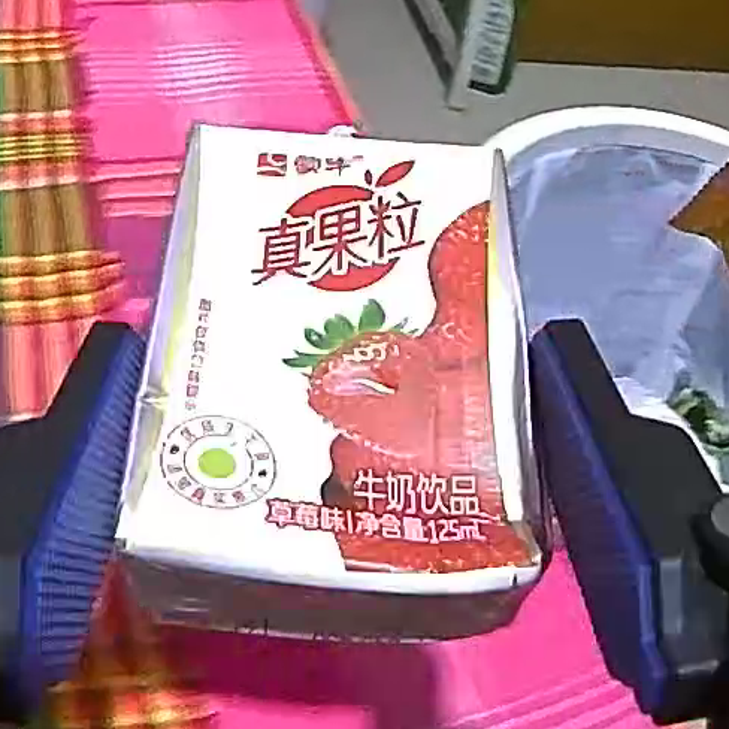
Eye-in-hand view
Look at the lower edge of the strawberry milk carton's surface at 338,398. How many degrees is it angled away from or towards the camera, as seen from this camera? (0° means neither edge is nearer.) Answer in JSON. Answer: {"direction": "towards", "degrees": 31}
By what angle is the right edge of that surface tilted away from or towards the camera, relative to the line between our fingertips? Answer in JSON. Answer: {"direction": "away", "degrees": 3}
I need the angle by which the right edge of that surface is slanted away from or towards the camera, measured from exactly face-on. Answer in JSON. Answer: {"direction": "away", "degrees": 4}
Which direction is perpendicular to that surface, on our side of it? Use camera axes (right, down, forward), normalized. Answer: [0.08, -0.54, -0.84]
